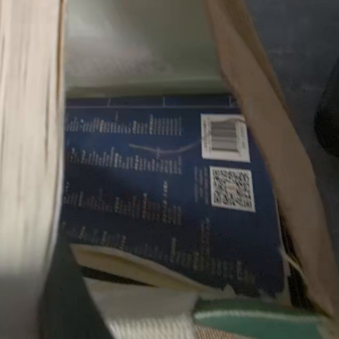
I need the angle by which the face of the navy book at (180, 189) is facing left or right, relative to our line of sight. 11 degrees left
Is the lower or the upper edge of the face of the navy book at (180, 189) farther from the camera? the upper edge
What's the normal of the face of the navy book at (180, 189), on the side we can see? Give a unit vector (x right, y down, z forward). (-0.20, -0.36, -0.91)
